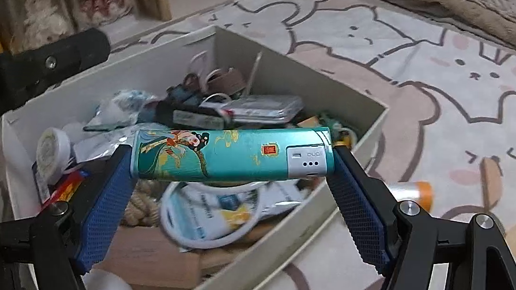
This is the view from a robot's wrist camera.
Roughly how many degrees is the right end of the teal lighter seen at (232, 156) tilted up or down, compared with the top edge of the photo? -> 1 degree up.
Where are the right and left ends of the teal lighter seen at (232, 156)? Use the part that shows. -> (333, 151) and (131, 154)
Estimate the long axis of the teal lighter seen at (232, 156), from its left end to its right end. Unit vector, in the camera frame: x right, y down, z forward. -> x=1.00, y=-0.03, z=0.08
